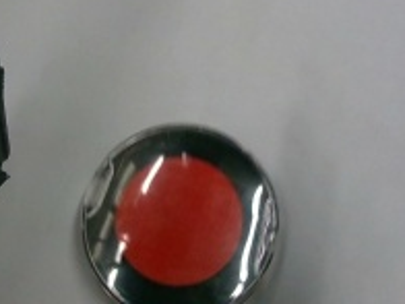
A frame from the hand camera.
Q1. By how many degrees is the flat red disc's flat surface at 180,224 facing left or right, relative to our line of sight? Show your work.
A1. Normal (right, down, forward): (0.05, -0.39, -0.92)
Result: 1 degree right.

